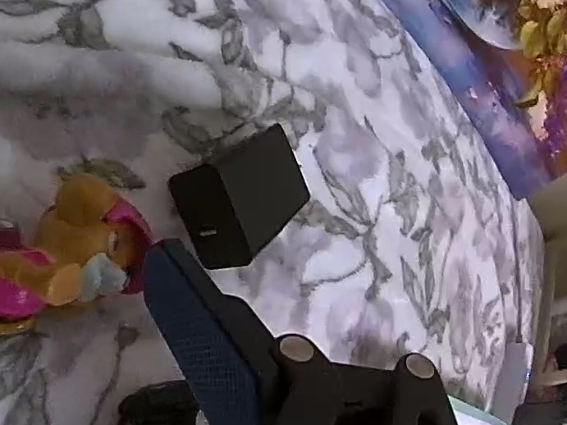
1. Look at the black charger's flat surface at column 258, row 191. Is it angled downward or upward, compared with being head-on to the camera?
up
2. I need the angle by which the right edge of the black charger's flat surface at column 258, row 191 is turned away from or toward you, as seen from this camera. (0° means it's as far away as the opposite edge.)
away by 50°
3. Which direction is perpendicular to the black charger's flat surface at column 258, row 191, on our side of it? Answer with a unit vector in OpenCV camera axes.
[0.78, -0.17, -0.60]
